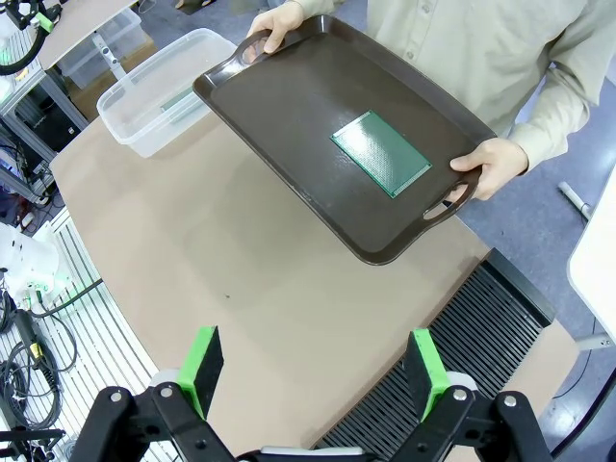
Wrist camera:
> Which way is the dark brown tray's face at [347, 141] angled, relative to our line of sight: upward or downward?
up
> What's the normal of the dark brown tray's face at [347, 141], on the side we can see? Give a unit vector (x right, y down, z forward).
x=-0.03, y=-0.38, z=-0.92
